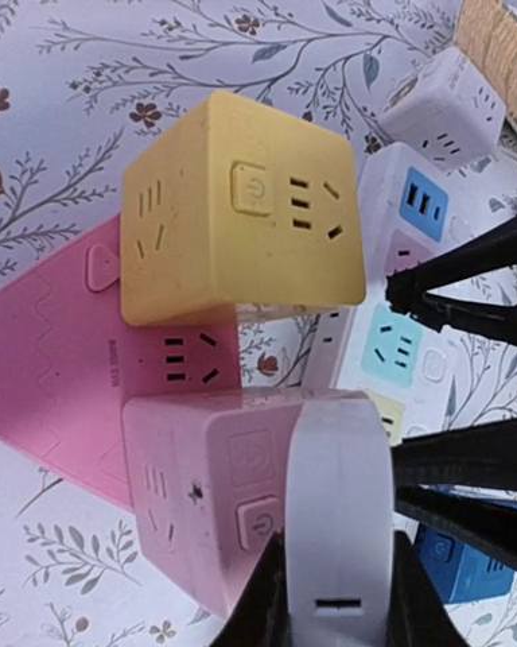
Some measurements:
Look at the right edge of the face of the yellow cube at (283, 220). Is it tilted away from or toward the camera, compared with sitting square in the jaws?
away
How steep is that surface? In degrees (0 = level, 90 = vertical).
8 deg
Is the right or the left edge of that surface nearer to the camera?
left
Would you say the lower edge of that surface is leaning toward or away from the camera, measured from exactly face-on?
toward
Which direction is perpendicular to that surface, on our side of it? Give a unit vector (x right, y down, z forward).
[0.55, -0.08, -0.83]
